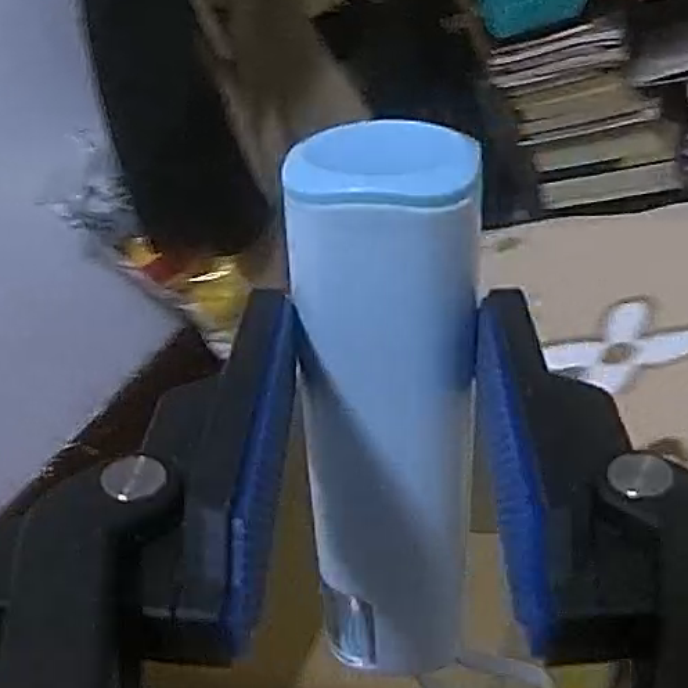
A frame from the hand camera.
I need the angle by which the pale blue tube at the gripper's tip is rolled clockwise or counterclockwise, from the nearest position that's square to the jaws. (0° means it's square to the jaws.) counterclockwise by 1°
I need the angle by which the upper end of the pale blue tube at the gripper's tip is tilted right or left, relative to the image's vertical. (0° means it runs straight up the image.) left by 1°
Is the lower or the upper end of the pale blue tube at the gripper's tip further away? lower
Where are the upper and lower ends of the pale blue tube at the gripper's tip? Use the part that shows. (387,121) and (392,675)
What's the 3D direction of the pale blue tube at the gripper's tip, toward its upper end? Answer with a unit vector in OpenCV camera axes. [-0.02, -0.91, -0.41]
